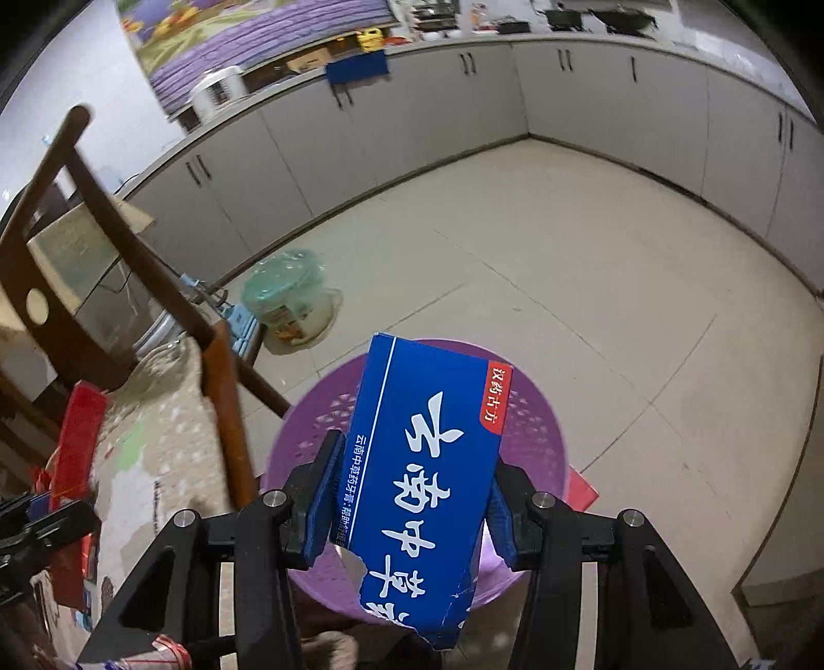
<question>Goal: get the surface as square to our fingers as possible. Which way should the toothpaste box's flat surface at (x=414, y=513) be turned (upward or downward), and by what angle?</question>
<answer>Turn it 26 degrees down.</answer>
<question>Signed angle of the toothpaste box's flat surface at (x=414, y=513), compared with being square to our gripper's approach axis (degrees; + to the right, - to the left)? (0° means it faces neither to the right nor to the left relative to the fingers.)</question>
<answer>-6</answer>
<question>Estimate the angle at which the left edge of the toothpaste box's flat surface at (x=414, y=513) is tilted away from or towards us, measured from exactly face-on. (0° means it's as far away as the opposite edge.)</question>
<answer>4 degrees away.</answer>
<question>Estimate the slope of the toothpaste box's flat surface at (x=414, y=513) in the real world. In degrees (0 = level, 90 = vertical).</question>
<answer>28 degrees.</answer>
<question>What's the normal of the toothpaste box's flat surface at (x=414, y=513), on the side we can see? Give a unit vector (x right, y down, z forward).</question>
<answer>(-0.07, -0.26, -0.96)</answer>
